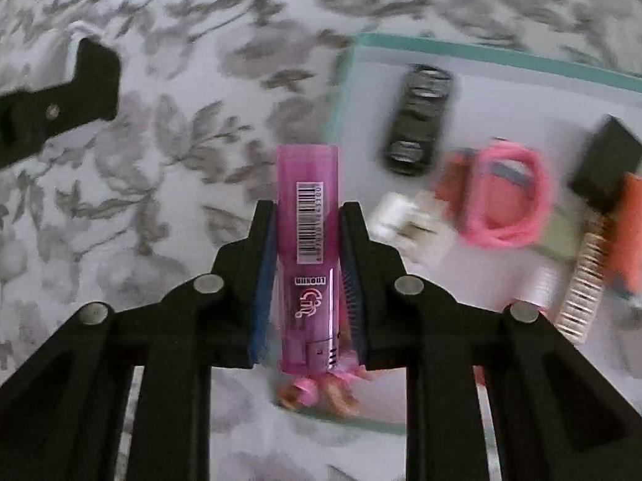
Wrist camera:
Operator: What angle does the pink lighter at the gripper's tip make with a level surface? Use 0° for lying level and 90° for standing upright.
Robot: 14 degrees
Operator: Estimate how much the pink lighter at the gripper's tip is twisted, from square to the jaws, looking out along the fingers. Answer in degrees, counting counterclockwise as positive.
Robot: 0
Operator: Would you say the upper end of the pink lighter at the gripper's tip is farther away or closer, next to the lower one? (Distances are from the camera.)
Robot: closer
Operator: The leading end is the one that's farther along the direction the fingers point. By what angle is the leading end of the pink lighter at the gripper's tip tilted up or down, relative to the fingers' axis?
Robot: up by 62 degrees
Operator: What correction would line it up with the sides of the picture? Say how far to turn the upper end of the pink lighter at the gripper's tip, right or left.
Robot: 0 degrees
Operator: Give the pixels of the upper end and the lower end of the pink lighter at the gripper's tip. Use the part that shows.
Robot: 307,144 and 308,376
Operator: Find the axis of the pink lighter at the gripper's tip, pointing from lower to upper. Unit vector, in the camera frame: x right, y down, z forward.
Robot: (-0.01, -0.99, -0.10)
